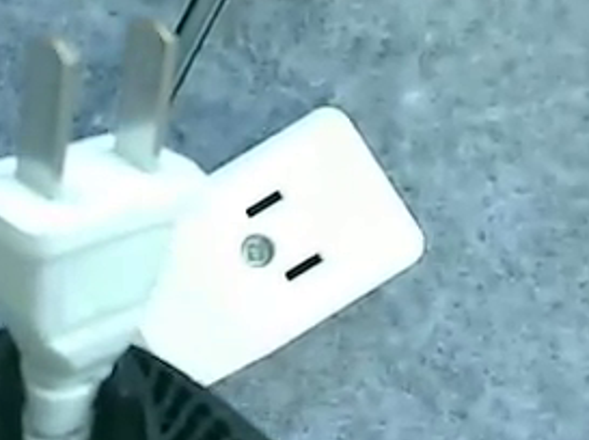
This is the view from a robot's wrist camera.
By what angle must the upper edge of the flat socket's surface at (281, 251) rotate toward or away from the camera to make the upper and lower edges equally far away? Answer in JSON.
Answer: {"turn": "toward", "degrees": 6}
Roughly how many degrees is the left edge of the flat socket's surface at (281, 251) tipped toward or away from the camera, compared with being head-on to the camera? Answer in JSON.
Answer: {"direction": "toward", "degrees": 12}
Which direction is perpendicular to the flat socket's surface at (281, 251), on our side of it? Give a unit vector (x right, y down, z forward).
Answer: [0.22, -0.13, -0.97]
